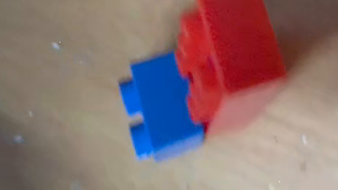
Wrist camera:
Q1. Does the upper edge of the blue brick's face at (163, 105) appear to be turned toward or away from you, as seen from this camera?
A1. away

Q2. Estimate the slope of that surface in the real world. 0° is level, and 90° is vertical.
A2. 30 deg

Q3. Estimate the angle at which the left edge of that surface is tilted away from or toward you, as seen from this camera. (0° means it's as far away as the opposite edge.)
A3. away by 7 deg

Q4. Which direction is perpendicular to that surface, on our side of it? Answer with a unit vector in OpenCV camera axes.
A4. x=-0.11, y=-0.20, z=-0.97

